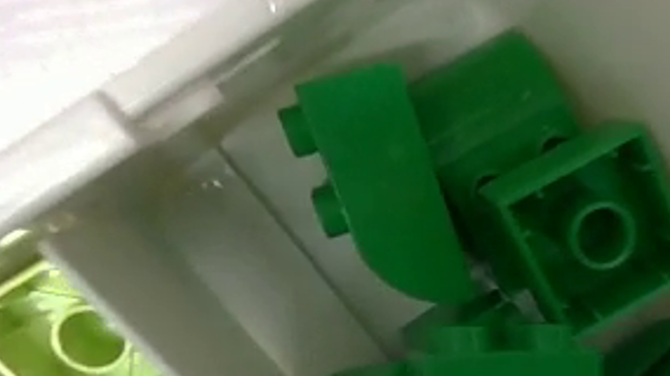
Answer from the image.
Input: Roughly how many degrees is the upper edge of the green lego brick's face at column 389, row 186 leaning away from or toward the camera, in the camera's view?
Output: Toward the camera by 2 deg
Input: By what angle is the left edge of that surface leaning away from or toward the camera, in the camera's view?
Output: Toward the camera by 3 deg
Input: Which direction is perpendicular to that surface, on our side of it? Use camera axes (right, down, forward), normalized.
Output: x=0.01, y=0.04, z=-1.00
